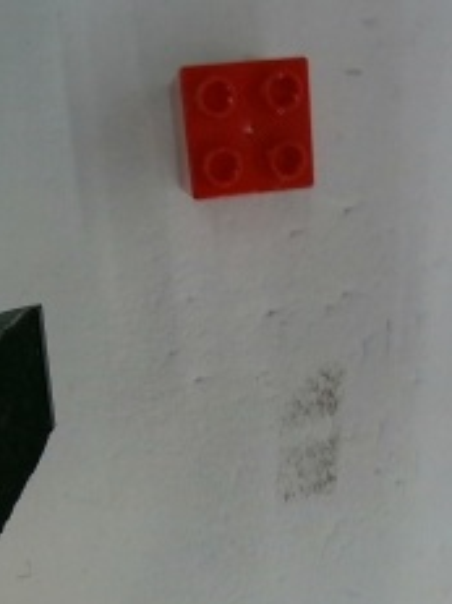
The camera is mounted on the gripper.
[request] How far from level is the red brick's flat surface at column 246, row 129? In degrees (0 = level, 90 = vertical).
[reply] 2 degrees
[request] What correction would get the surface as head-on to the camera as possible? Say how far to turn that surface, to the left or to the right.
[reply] Turn it 13 degrees to the left
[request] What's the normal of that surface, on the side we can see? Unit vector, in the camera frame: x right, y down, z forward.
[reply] x=0.18, y=0.22, z=-0.96
